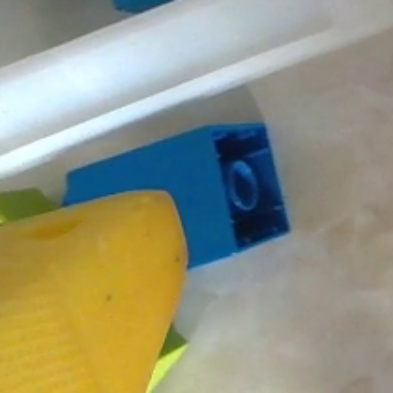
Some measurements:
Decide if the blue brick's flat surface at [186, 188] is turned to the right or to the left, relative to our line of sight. Left
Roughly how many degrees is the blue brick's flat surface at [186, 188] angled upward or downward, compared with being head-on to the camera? Down by 3 degrees
